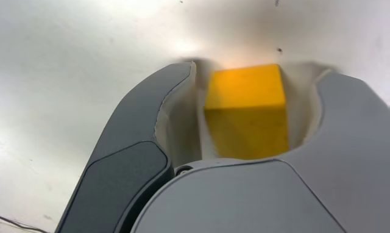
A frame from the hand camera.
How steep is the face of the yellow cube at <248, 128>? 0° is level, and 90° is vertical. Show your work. Normal (right, down, forward): [-0.19, 0.52, -0.83]
Up: [-0.18, 0.65, -0.74]
Result: 10°
